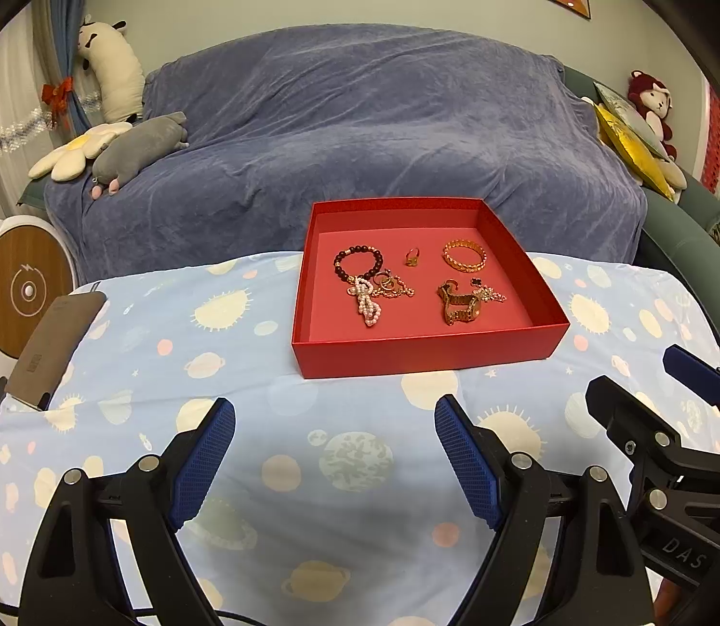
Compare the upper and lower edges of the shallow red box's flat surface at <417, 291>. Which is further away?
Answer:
The upper edge
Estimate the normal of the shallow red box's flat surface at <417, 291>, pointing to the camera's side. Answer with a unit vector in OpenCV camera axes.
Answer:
[-0.04, -0.68, -0.73]
